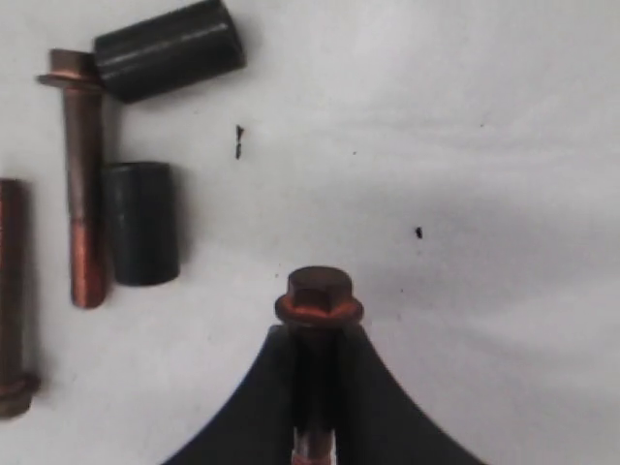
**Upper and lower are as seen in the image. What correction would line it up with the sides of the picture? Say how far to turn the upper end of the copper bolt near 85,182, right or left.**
turn it 2° right

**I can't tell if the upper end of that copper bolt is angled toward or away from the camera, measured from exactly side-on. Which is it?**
toward

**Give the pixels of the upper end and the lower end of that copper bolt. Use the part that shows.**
80,51 and 88,308

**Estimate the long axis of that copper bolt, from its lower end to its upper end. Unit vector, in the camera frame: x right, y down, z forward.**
x=0.09, y=-0.95, z=-0.29

